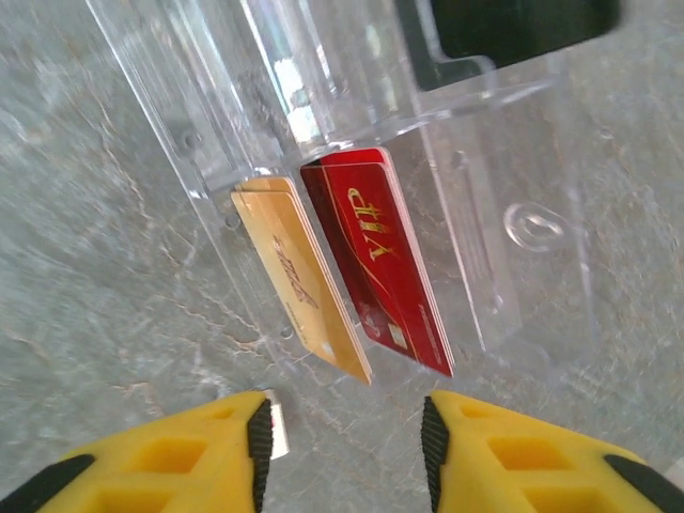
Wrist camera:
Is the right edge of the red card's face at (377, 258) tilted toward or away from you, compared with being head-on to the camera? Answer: toward
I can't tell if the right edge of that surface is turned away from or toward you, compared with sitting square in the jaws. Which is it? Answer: toward
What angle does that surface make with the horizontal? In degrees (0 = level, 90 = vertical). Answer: 78°
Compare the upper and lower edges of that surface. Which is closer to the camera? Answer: upper
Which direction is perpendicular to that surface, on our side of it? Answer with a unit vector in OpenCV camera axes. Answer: x=-0.75, y=0.49, z=-0.44
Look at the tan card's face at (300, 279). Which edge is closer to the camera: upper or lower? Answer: upper
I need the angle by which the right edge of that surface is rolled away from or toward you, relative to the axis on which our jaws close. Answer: toward by 48°
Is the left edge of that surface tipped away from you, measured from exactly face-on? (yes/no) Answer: yes
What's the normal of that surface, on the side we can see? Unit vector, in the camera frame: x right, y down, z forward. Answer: x=-0.75, y=0.49, z=-0.45
